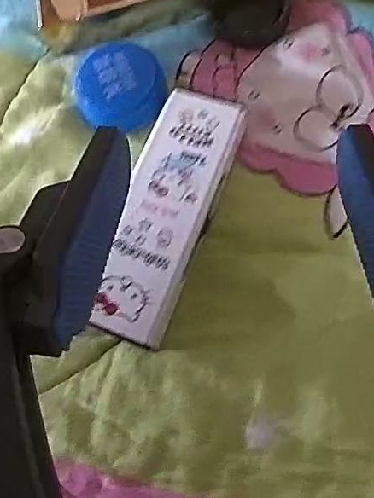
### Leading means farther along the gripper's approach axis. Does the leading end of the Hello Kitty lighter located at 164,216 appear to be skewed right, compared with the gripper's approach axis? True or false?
True

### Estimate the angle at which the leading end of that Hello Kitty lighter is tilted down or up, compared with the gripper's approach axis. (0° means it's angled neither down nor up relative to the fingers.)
35 degrees up

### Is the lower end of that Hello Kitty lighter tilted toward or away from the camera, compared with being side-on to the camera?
Toward the camera

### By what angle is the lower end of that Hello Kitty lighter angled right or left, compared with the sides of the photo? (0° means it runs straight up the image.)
20 degrees left

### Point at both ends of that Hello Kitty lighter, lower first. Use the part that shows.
121,337 and 207,94

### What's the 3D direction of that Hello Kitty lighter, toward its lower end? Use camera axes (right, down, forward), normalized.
x=-0.30, y=0.93, z=-0.20

